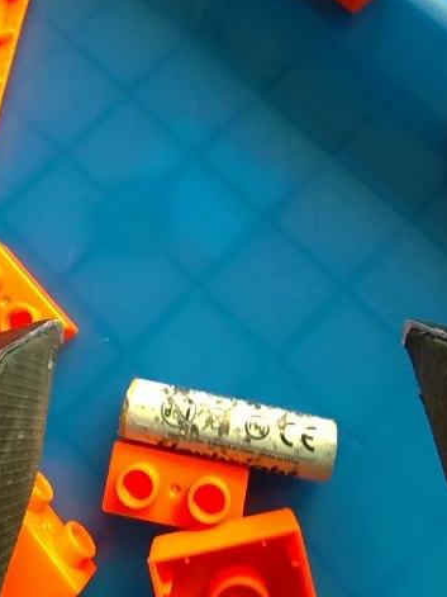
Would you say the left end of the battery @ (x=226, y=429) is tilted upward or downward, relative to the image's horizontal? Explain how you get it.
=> Ends: left (x=123, y=403); right (x=335, y=455)
Result: upward
